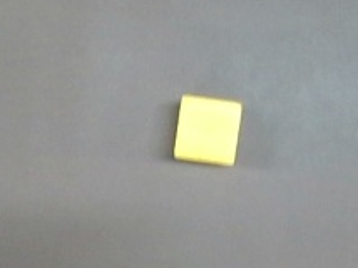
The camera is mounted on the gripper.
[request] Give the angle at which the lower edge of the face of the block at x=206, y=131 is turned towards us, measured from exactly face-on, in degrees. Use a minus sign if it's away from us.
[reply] 3
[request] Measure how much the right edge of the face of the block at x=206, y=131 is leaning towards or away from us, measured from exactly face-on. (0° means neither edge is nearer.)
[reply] 0°.
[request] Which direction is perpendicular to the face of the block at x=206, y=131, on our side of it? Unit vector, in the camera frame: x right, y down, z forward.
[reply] x=-0.04, y=-0.04, z=-1.00
